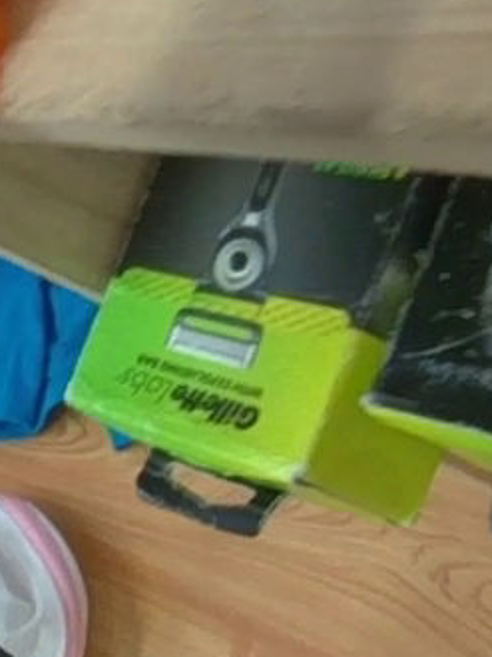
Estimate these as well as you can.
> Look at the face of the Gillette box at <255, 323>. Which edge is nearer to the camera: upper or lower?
the lower edge
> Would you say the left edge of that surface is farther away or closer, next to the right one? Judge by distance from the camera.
farther away
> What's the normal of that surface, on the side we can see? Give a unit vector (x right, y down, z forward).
x=-0.60, y=-0.31, z=-0.74
